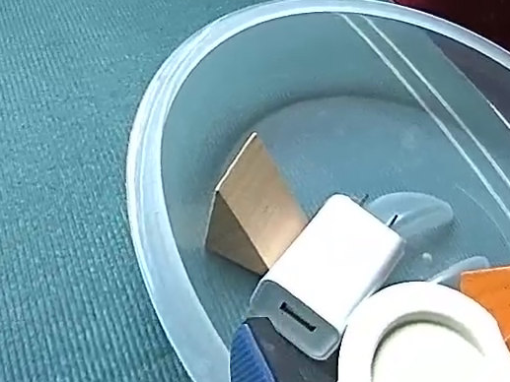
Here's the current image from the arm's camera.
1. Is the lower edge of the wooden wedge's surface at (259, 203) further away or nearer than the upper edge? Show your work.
Normal (right, down, forward): [0.74, -0.20, -0.64]
Result: Nearer
